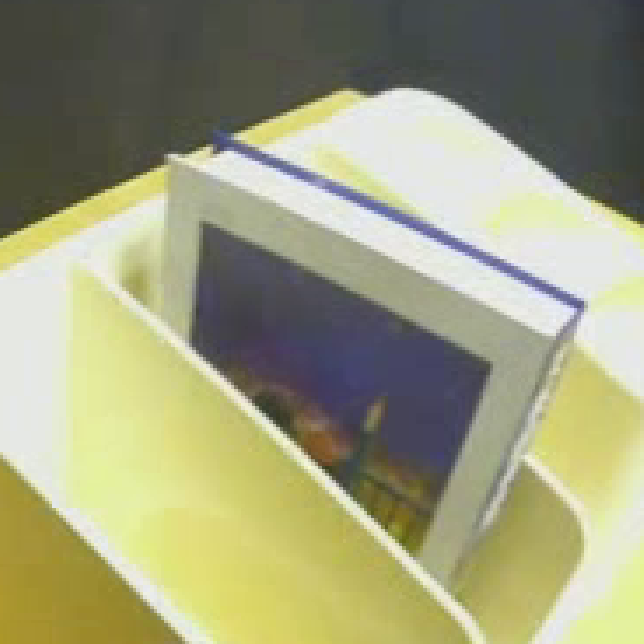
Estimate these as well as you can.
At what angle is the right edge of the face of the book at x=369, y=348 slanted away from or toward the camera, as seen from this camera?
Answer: toward by 38 degrees
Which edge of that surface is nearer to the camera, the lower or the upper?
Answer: upper
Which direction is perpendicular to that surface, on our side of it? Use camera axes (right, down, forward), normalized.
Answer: (-0.59, 0.39, -0.71)
